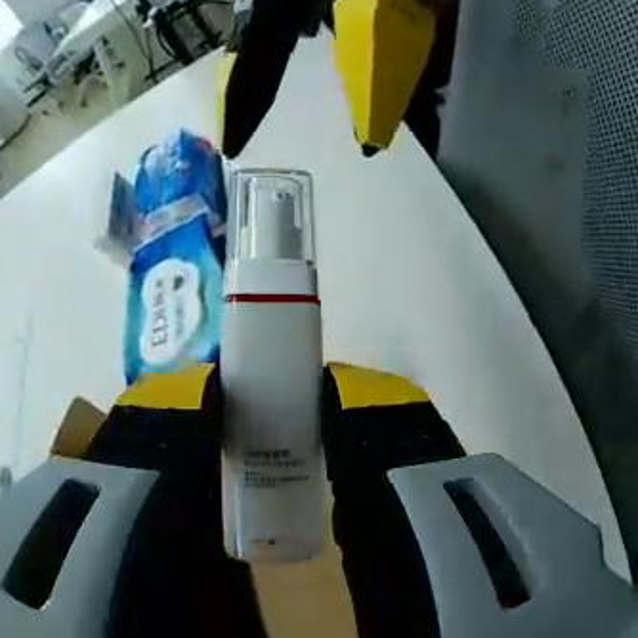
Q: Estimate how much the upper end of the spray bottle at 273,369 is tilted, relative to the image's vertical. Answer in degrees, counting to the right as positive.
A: 0
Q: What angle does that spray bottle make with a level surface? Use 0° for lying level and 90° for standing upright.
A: 11 deg
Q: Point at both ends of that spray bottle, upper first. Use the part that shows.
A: 272,170 and 274,562
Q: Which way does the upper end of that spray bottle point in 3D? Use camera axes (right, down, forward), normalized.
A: (-0.04, -0.98, 0.19)
